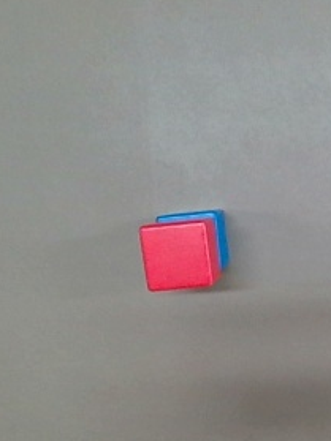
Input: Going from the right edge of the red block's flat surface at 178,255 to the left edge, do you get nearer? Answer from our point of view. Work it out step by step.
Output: Normal (right, down, forward): x=-0.20, y=0.03, z=-0.98
Result: No
